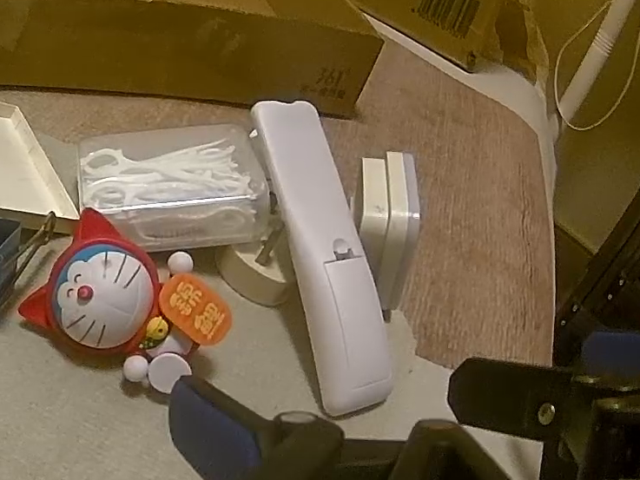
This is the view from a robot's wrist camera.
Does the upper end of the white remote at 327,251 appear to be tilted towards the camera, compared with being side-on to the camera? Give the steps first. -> Ends: upper 278,95; lower 362,409
Axis, lower to upper (right, down, forward): (-0.27, -0.93, 0.24)
Result: No.
